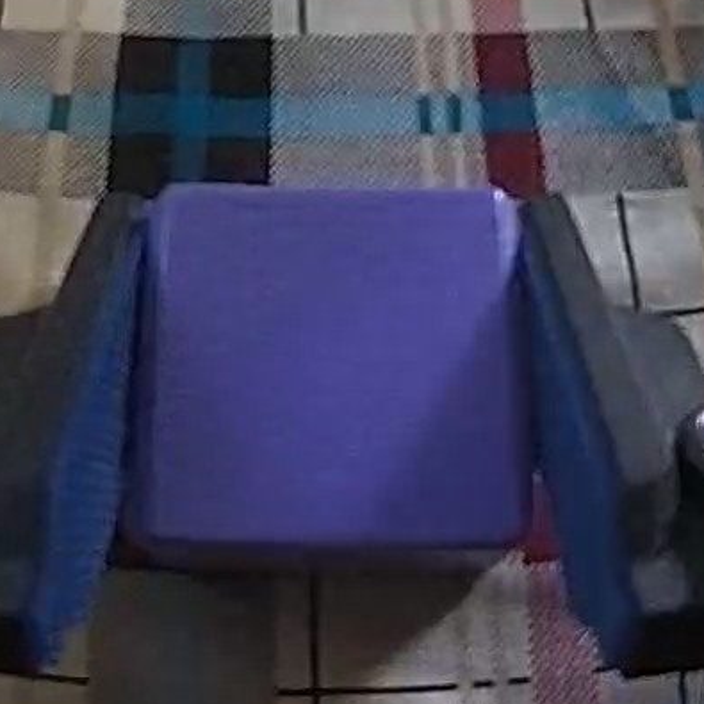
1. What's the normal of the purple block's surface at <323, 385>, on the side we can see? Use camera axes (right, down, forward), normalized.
[0.02, -0.31, -0.95]
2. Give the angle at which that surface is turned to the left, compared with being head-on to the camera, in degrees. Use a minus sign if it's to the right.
0
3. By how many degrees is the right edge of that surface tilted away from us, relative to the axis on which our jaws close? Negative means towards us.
-1
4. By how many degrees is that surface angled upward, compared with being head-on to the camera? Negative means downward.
16
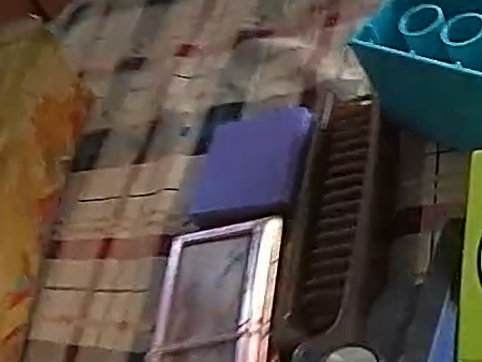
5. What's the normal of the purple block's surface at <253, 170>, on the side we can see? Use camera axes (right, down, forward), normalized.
[-0.52, -0.58, -0.62]
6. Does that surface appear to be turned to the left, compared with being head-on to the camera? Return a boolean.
True
